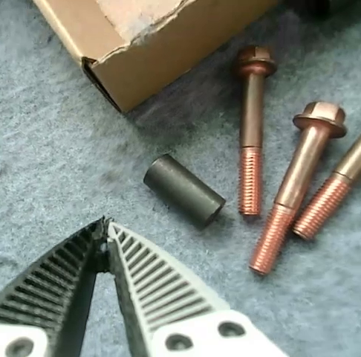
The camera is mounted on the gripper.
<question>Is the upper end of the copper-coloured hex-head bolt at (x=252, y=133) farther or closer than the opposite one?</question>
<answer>Farther.</answer>
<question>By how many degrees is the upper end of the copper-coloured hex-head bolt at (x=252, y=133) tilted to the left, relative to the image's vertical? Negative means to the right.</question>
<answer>-3</answer>
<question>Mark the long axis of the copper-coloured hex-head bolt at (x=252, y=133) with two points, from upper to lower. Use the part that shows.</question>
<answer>(x=256, y=45) and (x=248, y=215)</answer>
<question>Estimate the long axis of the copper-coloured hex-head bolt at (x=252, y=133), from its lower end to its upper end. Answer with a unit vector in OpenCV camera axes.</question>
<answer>[0.07, -0.99, 0.14]</answer>
